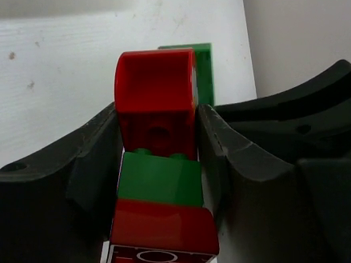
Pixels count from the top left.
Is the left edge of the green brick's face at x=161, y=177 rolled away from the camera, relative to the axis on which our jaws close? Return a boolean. false
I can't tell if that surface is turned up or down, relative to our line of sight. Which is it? up
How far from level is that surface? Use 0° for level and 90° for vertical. 55 degrees
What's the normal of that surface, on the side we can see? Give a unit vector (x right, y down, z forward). x=0.15, y=-0.53, z=-0.83
